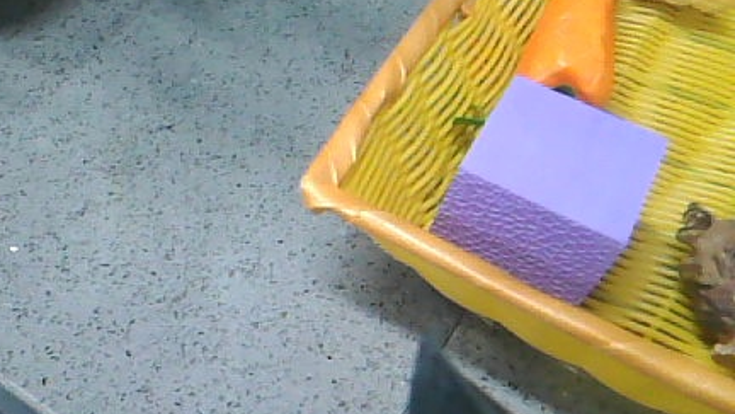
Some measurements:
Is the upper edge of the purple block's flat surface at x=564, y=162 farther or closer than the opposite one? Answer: farther
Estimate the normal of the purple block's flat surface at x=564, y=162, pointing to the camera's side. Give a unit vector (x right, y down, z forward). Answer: x=0.20, y=-0.61, z=-0.77
